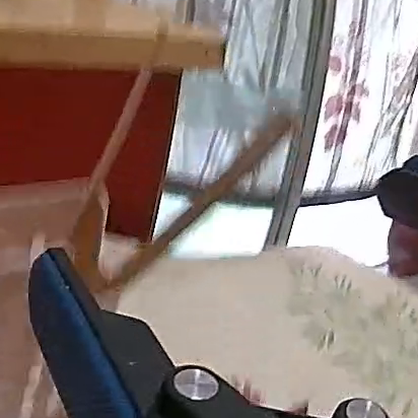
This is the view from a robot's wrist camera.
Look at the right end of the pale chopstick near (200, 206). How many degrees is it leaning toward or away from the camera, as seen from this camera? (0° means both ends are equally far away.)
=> toward by 14°
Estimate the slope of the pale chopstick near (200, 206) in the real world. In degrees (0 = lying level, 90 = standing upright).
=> 55°
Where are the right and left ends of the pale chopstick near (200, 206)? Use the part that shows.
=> (290, 115) and (105, 291)
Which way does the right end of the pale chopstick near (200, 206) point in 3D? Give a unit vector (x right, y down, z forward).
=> x=0.73, y=-0.65, z=-0.23
